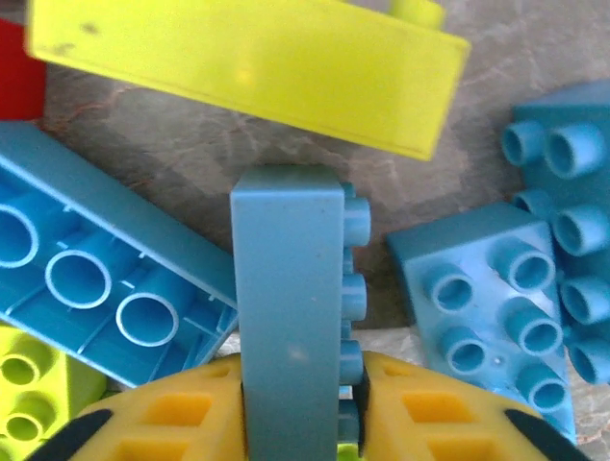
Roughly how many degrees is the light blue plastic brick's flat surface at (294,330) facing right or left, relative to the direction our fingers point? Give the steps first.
Normal (right, down, forward): (0.02, 0.27, -0.96)
Fingers: (0.00, -0.44, 0.90)
Result: Right by 1°.
